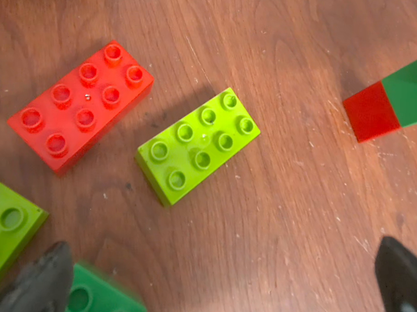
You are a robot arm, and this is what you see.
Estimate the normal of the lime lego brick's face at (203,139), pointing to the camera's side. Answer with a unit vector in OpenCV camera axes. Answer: [0.29, -0.20, -0.93]
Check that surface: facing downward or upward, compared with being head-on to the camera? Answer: Up
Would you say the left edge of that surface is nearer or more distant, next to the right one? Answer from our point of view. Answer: Nearer
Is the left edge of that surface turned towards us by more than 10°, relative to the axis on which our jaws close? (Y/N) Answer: Y
